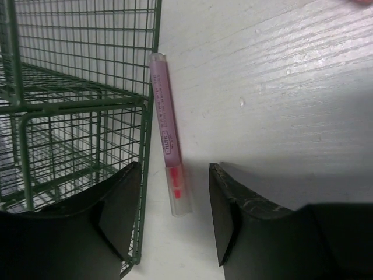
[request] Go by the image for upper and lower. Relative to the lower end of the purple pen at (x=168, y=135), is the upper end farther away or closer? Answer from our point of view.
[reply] closer
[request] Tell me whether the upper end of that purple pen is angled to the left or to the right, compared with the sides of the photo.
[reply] to the left
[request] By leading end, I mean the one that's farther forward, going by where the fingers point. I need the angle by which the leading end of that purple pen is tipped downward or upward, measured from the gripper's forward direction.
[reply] upward by 49 degrees
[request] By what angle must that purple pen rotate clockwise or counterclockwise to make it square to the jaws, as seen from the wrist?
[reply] turn it clockwise by 10 degrees
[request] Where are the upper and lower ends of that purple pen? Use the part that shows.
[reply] (x=156, y=53) and (x=180, y=216)
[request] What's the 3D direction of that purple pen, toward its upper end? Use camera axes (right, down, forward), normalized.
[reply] [-0.13, -0.98, -0.16]
